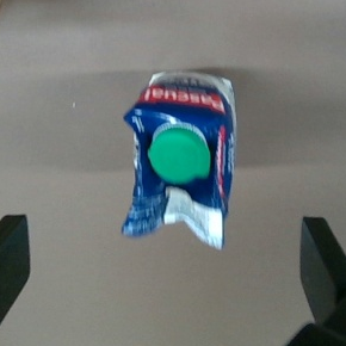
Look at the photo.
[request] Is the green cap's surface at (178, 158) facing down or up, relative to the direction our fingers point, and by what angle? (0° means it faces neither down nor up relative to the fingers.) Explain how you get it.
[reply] Normal (right, down, forward): x=-0.12, y=0.38, z=-0.92
Fingers: x=0.04, y=-0.30, z=0.95
Result: 5° down.
